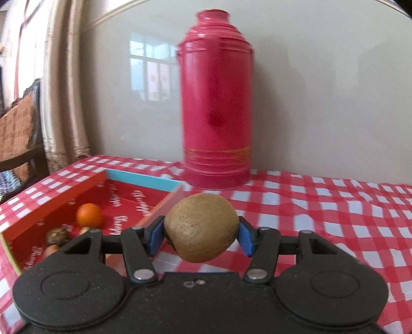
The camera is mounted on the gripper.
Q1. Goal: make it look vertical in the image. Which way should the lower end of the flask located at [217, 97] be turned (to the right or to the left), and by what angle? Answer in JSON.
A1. {"turn": "left", "degrees": 2}

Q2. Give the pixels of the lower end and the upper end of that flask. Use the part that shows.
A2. [219, 189] and [212, 8]

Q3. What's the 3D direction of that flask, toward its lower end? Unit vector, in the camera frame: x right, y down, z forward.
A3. (0.04, 0.91, 0.42)

